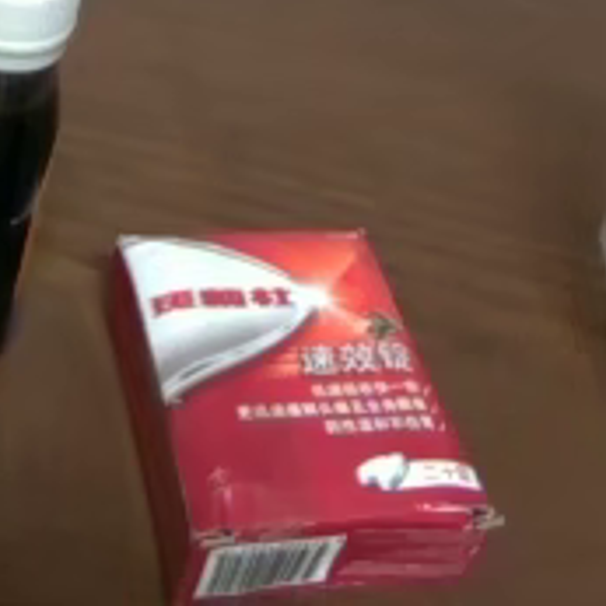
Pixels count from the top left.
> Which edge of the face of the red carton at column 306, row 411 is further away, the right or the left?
the right edge
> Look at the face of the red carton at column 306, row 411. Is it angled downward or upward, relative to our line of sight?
upward
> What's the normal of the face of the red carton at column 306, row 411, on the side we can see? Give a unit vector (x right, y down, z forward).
(0.23, -0.63, -0.74)
